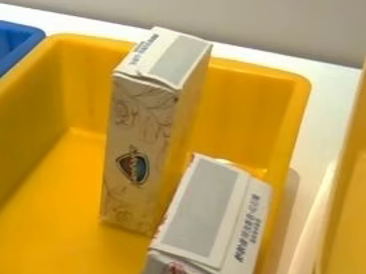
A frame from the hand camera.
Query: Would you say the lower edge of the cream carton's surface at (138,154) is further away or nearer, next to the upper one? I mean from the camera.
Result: Further away
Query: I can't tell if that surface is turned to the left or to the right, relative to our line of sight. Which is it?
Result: Left
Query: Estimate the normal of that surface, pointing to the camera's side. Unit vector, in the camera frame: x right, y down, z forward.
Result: [-0.25, 0.53, -0.81]
